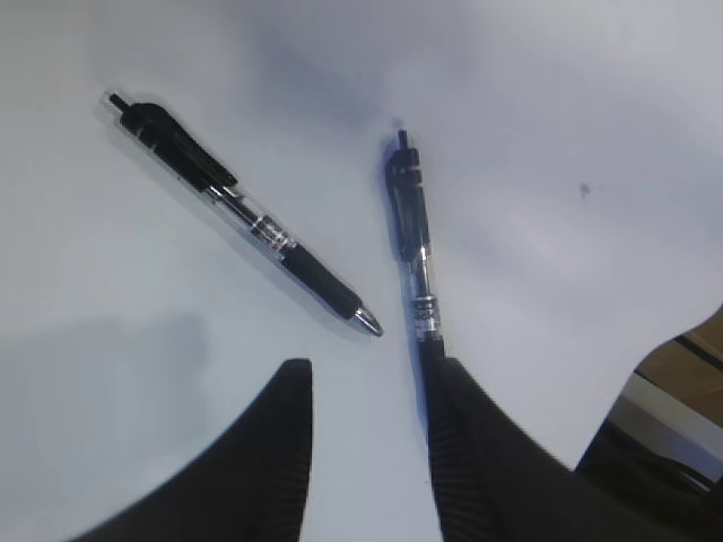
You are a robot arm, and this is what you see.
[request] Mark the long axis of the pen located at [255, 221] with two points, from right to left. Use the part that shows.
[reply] [380, 335] and [113, 92]
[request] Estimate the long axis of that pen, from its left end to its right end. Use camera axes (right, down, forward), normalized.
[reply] x=0.72, y=0.67, z=0.16
